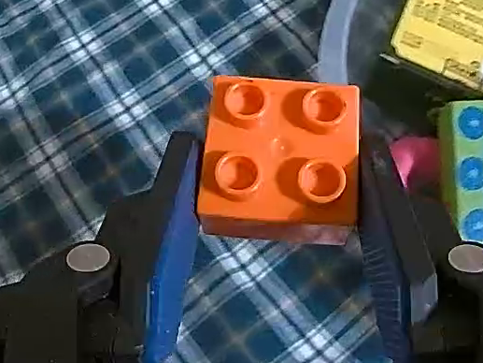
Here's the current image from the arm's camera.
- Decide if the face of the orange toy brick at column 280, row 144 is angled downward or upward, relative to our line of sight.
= up
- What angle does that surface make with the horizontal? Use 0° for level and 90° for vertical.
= 6 degrees
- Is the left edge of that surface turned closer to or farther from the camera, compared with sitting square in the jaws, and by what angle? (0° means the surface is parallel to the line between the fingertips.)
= closer by 1 degree
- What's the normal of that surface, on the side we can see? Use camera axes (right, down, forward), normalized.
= (-0.02, -0.30, -0.95)
